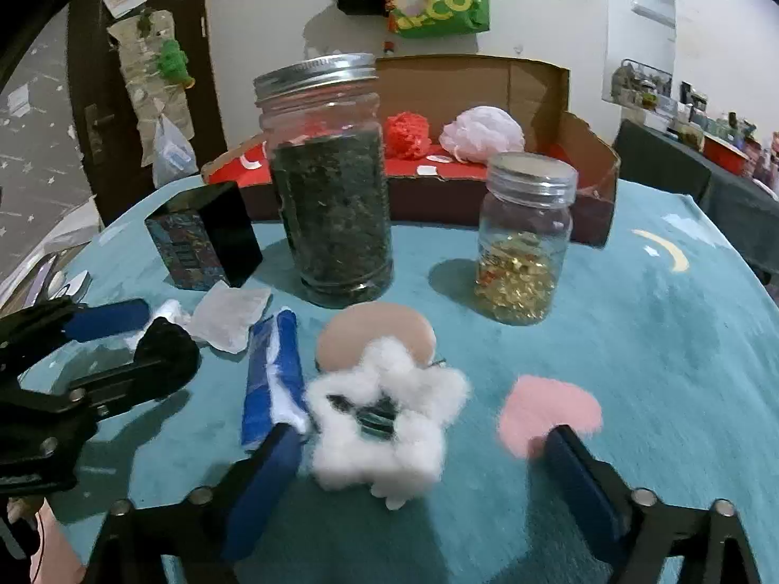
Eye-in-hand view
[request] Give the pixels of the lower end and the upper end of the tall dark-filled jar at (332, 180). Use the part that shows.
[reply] (356, 303) and (314, 58)
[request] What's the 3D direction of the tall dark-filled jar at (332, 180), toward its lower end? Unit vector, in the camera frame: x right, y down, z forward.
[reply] (0.10, 0.79, 0.61)
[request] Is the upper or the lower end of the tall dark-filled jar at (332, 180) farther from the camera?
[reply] Lower
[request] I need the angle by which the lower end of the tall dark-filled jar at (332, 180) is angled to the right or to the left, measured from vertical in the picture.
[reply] Right by 10 degrees
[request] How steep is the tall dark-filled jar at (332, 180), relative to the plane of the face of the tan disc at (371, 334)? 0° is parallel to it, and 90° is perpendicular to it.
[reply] 88 degrees
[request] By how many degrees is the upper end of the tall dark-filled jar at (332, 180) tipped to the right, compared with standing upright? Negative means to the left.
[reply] 0
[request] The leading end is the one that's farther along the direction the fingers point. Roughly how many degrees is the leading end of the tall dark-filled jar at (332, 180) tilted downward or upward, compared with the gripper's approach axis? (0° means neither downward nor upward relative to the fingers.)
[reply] Down by 59 degrees
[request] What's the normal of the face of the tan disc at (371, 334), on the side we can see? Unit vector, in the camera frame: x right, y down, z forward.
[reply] (-0.10, -0.76, -0.64)
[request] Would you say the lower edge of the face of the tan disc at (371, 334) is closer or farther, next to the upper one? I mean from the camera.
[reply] Closer
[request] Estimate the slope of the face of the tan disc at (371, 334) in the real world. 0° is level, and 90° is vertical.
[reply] 2 degrees
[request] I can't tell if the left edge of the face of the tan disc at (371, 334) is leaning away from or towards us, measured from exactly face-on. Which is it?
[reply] Away
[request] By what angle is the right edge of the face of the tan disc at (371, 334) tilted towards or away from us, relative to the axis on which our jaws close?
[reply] Towards by 2 degrees
